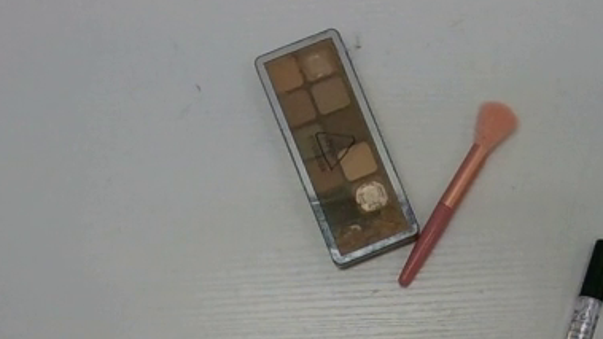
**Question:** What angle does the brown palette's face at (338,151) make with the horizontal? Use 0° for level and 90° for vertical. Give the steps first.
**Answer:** Normal (right, down, forward): [-0.17, -0.34, -0.93]
Up: [-0.16, -0.34, -0.93]
Result: 0°

